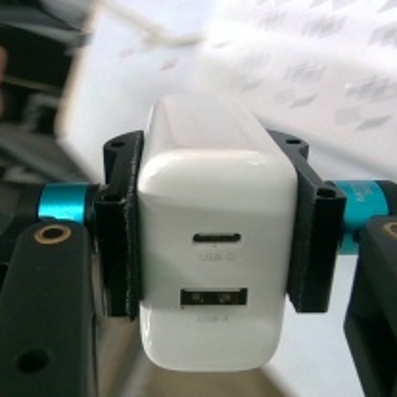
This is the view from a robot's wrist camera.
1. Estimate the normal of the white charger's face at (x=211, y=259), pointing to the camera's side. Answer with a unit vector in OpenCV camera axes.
x=0.08, y=0.39, z=-0.92
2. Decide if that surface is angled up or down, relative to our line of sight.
down
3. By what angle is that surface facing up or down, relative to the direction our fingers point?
1° down
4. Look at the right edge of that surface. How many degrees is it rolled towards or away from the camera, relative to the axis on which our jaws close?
1° towards
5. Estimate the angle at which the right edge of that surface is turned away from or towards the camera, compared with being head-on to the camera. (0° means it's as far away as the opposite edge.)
7° away
